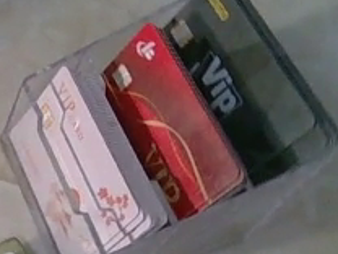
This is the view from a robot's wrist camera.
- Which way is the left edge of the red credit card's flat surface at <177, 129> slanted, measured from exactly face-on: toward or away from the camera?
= Away from the camera.
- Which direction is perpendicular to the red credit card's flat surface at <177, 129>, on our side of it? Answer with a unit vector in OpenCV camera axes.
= [-0.61, -0.07, -0.79]
